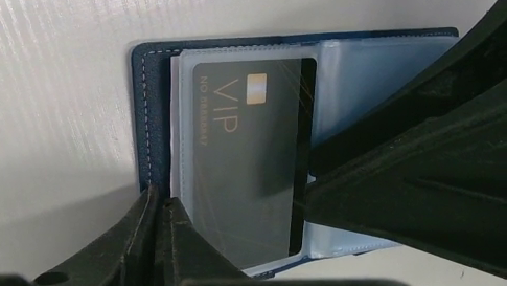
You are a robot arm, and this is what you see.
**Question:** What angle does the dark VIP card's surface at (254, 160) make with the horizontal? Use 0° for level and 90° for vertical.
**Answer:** 1°

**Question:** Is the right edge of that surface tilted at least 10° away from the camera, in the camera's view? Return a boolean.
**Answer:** true

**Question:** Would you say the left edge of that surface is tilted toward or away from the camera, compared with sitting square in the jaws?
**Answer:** toward

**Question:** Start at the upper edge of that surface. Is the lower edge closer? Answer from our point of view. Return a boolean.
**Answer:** false

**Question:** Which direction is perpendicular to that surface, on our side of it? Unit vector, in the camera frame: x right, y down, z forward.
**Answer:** [0.52, 0.23, -0.82]

